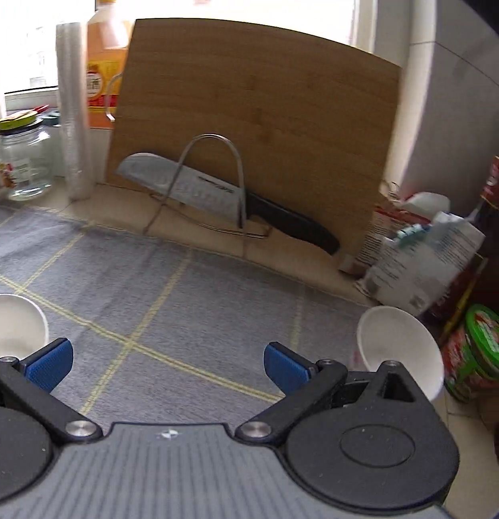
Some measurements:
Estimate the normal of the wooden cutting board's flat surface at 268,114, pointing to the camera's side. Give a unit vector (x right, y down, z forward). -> (-0.13, 0.29, -0.95)
